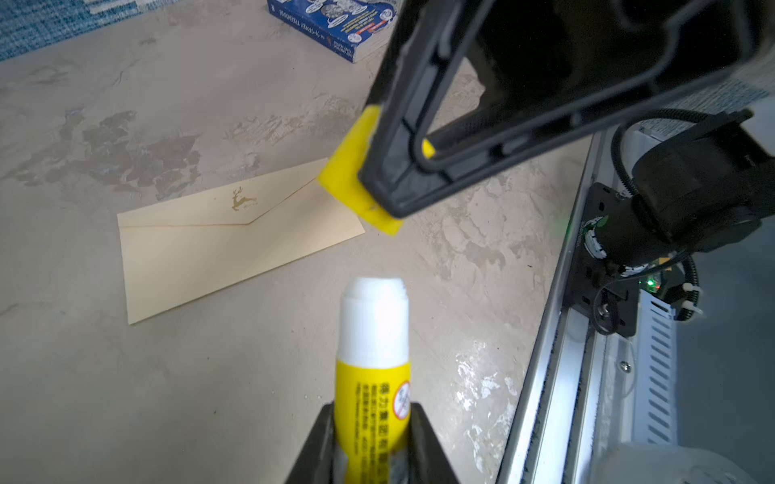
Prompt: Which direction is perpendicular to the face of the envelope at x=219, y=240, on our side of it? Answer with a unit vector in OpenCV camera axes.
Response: [0.19, -0.48, -0.86]

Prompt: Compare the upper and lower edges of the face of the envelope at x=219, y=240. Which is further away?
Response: upper

